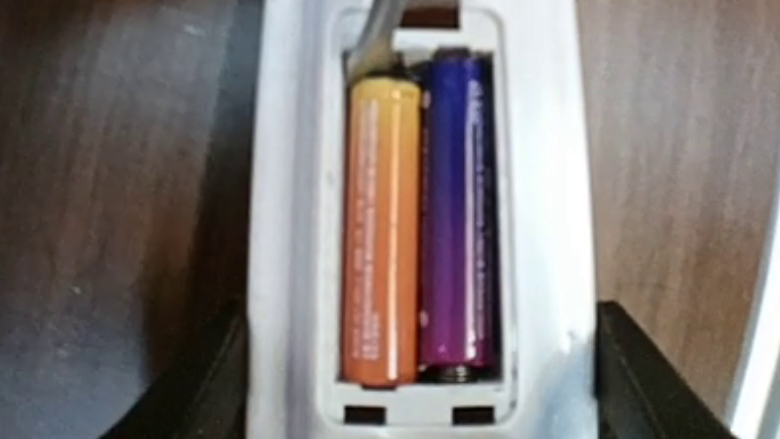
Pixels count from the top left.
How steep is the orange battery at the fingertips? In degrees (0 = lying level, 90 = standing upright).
12 degrees.
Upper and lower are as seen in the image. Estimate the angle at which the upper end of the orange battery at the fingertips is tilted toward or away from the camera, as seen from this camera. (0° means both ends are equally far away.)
Away by 3 degrees.
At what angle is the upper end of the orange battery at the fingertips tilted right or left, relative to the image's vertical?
Right by 1 degree.
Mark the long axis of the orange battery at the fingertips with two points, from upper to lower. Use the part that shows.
x=385, y=78 and x=380, y=386
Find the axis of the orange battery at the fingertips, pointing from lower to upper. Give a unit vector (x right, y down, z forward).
(0.02, -1.00, 0.06)
